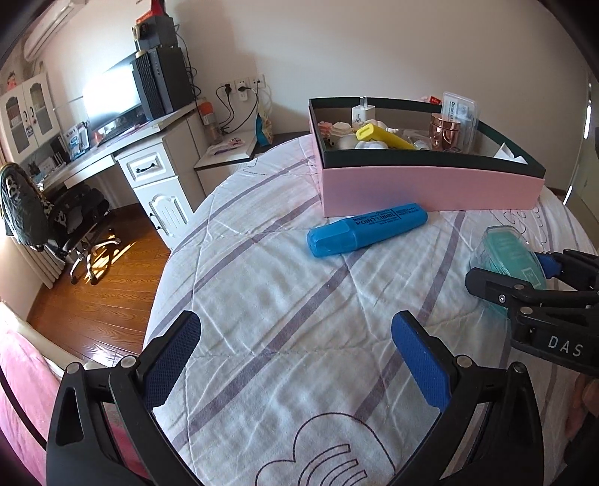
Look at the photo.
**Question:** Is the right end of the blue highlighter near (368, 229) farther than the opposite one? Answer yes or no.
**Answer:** Yes

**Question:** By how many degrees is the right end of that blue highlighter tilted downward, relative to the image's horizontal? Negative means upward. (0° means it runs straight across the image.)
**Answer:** -17

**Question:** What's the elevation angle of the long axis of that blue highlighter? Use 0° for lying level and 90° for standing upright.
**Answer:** 2 deg

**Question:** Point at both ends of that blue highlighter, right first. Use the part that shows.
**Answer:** (426, 211) and (308, 247)

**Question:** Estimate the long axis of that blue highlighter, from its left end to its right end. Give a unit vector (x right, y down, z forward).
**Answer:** x=0.94, y=-0.28, z=0.20

